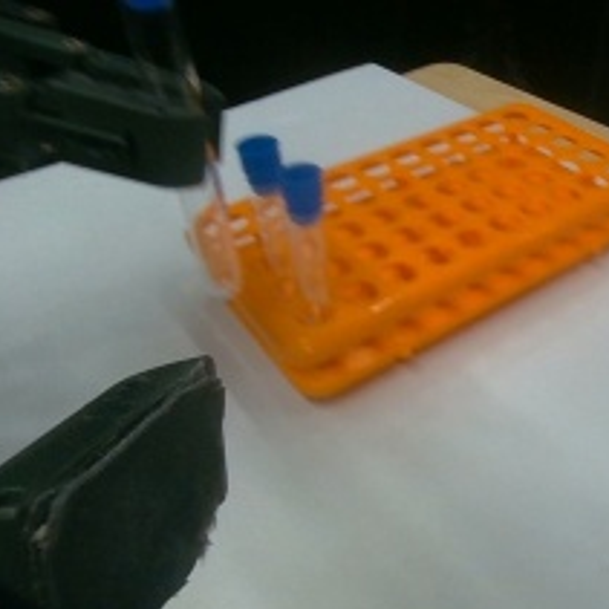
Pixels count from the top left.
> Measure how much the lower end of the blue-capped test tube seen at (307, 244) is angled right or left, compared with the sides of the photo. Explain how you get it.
Ends: lower (316, 322); upper (298, 163)
Result: Right by 7°
